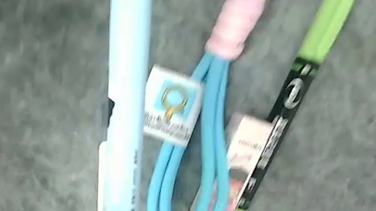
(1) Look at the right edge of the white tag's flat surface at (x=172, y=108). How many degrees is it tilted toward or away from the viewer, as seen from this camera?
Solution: 6 degrees away
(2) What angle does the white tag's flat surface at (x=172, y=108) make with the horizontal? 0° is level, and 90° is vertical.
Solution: 0 degrees
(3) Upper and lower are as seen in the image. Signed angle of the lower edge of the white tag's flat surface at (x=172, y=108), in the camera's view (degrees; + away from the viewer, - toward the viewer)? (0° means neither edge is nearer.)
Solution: 7
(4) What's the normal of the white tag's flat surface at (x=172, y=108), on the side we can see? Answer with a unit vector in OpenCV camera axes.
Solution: [0.15, 0.12, -0.98]
